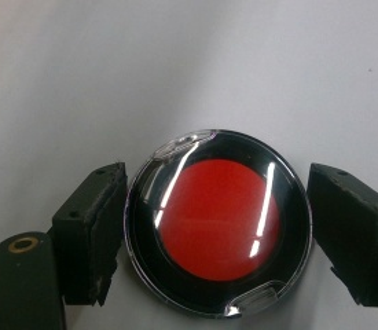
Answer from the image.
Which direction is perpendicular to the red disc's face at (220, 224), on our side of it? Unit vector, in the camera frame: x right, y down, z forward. [-0.03, -0.27, -0.96]
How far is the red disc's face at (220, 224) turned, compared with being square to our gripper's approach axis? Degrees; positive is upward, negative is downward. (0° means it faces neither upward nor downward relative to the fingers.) 33
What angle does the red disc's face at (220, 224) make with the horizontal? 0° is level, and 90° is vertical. 2 deg.
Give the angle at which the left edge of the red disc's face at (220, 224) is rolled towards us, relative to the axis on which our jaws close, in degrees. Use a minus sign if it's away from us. -2
